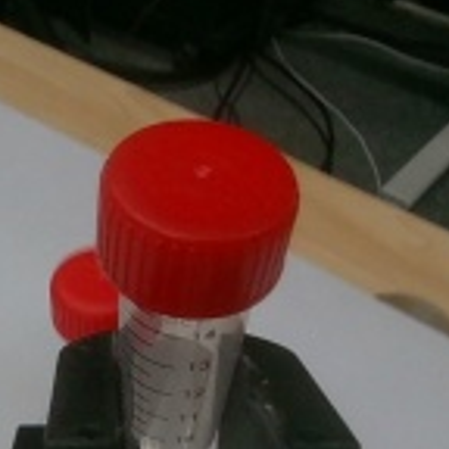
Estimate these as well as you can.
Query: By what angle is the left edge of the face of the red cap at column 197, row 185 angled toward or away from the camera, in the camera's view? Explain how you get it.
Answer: Normal (right, down, forward): [0.15, -0.67, -0.72]
Result: Toward by 10 degrees.
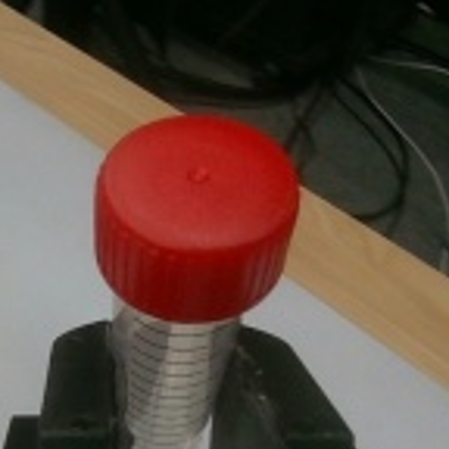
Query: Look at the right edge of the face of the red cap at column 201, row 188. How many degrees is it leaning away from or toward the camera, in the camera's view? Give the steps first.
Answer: Normal (right, down, forward): [0.05, -0.63, -0.78]
Result: Away by 2 degrees.
